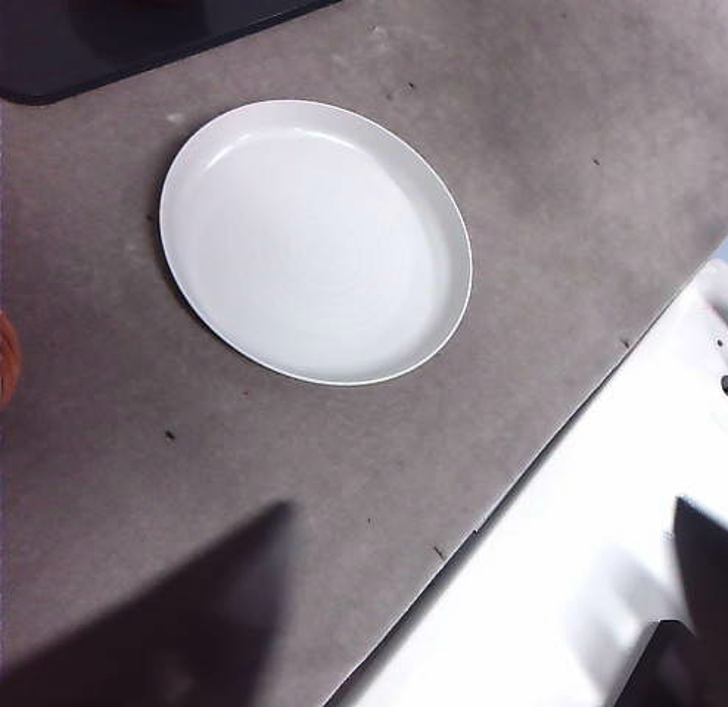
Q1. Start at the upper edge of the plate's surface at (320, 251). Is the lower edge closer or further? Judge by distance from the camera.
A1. Closer.

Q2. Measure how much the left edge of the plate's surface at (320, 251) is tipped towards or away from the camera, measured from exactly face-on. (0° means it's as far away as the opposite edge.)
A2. 18 deg towards.

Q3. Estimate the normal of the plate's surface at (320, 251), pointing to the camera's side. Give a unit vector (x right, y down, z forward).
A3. x=0.33, y=-0.30, z=-0.89

